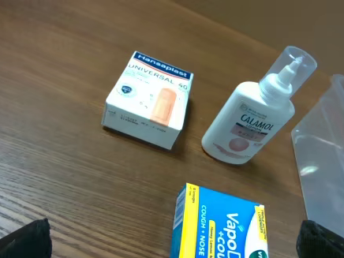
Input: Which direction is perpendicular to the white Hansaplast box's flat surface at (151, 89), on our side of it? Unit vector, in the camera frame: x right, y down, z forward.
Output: x=0.30, y=-0.64, z=-0.71
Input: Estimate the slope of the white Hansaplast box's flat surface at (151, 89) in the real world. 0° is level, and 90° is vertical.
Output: 1 degree
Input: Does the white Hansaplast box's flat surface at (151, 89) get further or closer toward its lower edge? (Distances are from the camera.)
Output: closer
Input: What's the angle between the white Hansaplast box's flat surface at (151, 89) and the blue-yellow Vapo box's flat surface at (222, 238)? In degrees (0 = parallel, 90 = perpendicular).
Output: 3 degrees
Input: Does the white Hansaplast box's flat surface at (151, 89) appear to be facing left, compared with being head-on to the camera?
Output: no
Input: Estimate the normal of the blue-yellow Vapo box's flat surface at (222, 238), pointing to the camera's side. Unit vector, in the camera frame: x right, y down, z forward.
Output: x=0.28, y=-0.68, z=-0.68
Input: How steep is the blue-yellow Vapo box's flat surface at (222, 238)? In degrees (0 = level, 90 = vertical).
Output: 3 degrees
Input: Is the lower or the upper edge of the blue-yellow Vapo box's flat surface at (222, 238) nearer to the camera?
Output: lower
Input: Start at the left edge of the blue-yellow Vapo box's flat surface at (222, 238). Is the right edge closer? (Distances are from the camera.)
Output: no
